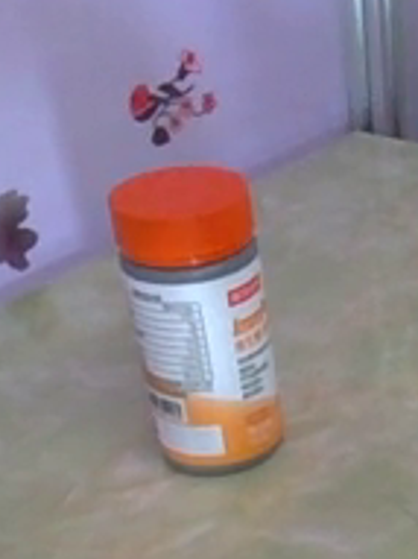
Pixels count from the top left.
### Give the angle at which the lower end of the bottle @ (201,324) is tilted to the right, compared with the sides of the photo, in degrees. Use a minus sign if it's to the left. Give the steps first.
Ends: lower (228,471); upper (172,166)
Result: 10

